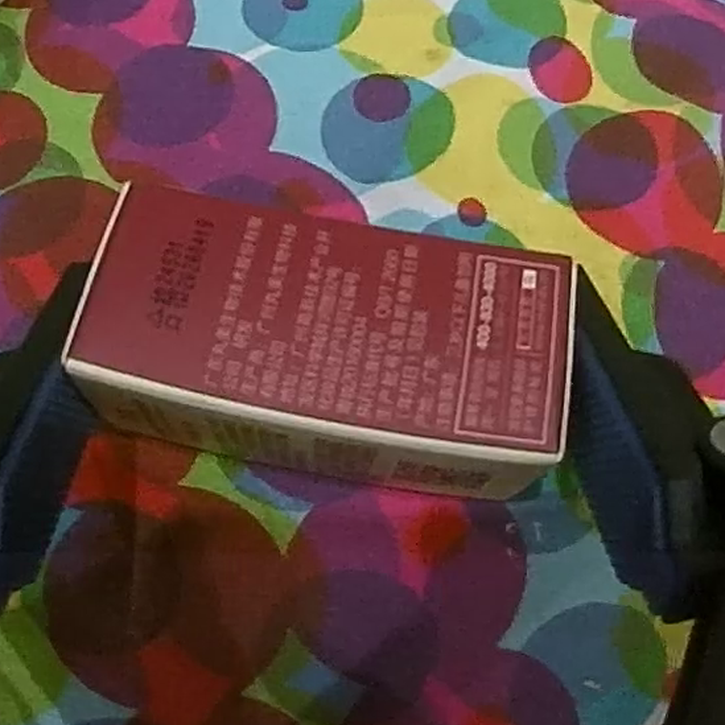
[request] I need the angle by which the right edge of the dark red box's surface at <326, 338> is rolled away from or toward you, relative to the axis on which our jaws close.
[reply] 0 deg
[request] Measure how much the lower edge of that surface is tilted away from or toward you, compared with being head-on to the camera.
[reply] toward me by 17 deg
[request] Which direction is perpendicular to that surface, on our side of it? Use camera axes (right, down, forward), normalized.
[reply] (0.05, -0.27, -0.96)
